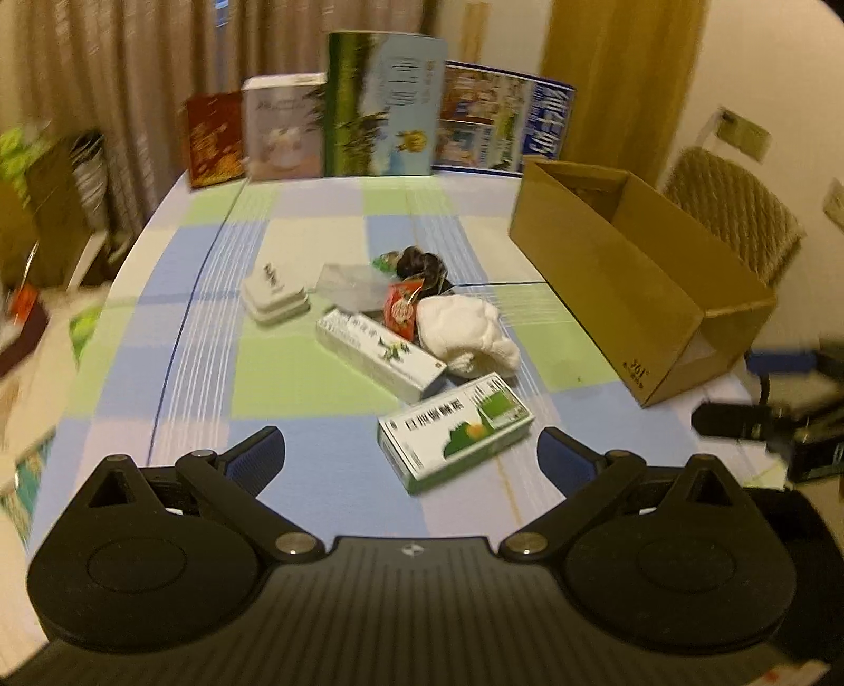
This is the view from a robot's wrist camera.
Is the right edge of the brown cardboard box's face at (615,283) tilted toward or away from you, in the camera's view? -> Toward me
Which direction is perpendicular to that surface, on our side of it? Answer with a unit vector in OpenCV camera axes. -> [-0.95, 0.16, -0.27]
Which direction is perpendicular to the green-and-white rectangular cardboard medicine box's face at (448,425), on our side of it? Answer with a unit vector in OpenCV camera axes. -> [0.14, -0.69, -0.71]
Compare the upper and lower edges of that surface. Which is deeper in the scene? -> The upper edge
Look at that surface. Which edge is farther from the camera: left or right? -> The right edge
